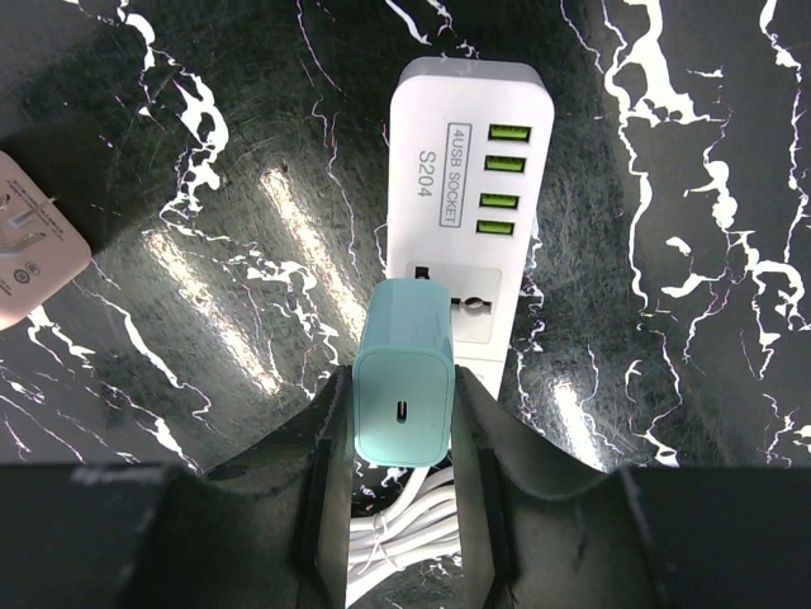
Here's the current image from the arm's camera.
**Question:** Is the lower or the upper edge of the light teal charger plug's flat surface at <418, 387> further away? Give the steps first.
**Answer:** Normal (right, down, forward): [-0.06, 0.40, -0.92]
Result: Lower.

